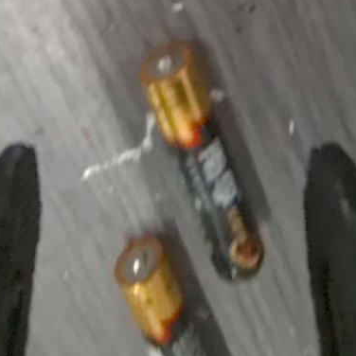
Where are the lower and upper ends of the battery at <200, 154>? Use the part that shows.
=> <245, 279> and <161, 45>
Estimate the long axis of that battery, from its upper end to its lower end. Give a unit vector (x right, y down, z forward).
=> [0.32, 0.71, 0.63]
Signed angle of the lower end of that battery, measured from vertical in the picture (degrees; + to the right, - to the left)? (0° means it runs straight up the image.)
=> 20
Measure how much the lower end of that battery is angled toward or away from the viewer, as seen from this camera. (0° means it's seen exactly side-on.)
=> 39° away
